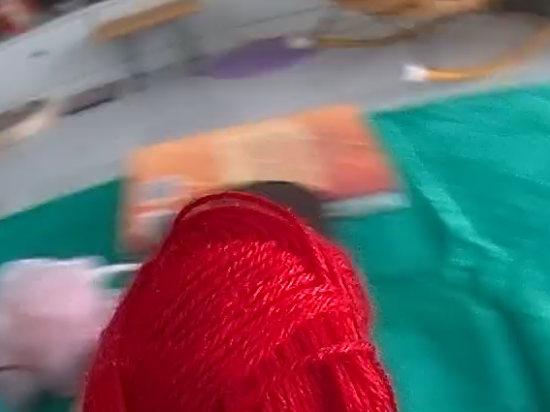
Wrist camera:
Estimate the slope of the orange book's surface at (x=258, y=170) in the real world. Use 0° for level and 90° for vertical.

5°.

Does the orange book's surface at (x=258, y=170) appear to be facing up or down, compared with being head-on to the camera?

Up.

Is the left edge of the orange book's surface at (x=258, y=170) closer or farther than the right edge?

Farther.

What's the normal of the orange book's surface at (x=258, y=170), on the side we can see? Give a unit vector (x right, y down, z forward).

(-0.20, -0.79, -0.58)

